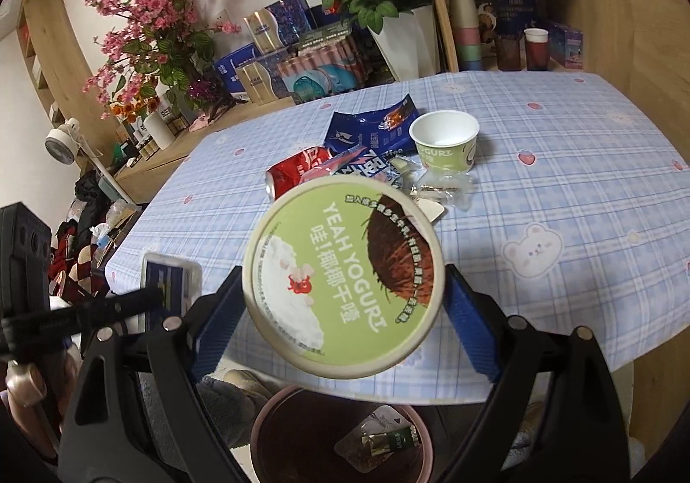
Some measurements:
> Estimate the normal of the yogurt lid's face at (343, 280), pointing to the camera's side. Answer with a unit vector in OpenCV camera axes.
x=-0.08, y=-0.23, z=-0.97
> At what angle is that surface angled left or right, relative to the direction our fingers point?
left by 6°
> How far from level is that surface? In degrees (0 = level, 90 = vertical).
28°
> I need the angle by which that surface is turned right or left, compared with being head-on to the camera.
left by 5°
